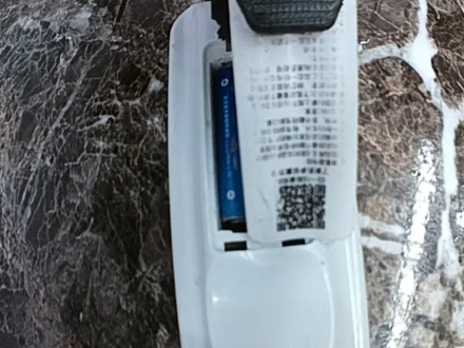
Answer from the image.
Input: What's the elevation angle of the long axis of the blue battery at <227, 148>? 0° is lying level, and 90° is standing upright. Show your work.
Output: Ends: upper <222, 64>; lower <234, 231>
Axis, lower to upper (right, down, forward): x=-0.08, y=-0.96, z=0.27
Up: x=-0.11, y=-0.26, z=-0.96
Result: 0°
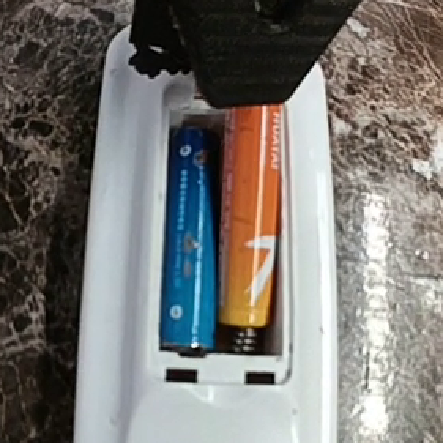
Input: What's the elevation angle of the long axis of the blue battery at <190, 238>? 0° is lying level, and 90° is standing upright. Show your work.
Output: Ends: upper <189, 126>; lower <191, 349>
Axis, lower to upper (right, down, forward): x=-0.02, y=-0.95, z=0.32
Up: x=0.19, y=-0.34, z=-0.92
Result: 1°
